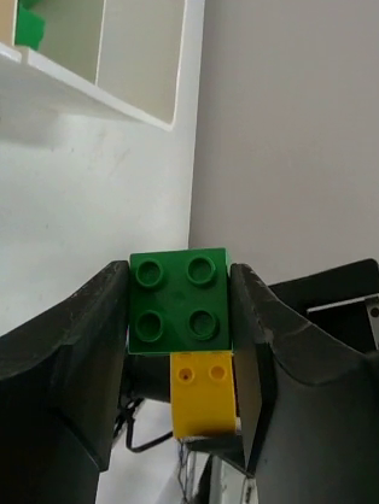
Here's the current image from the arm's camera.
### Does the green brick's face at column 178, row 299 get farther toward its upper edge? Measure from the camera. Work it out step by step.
Normal (right, down, forward): (-0.11, -0.25, -0.96)
Result: yes

